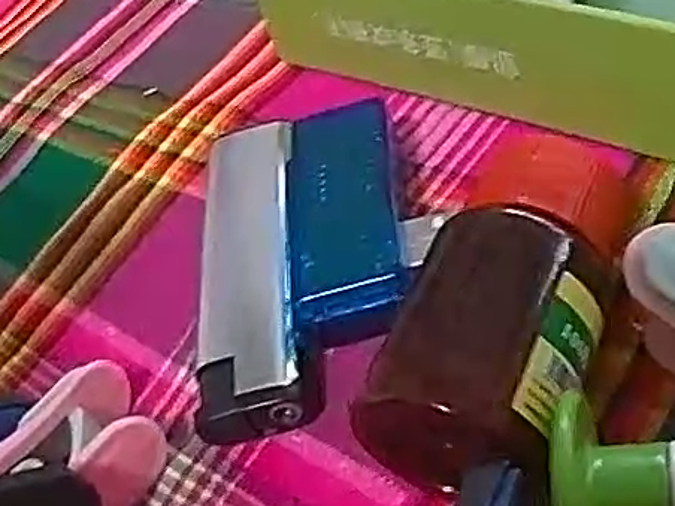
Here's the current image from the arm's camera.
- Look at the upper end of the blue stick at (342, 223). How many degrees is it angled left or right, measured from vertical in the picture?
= 3° left
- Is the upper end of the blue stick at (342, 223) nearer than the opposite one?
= Nope
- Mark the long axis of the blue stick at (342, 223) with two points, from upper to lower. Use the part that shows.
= (338, 99) and (350, 347)
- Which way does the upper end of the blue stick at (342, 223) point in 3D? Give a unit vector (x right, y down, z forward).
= [-0.04, -0.78, 0.62]
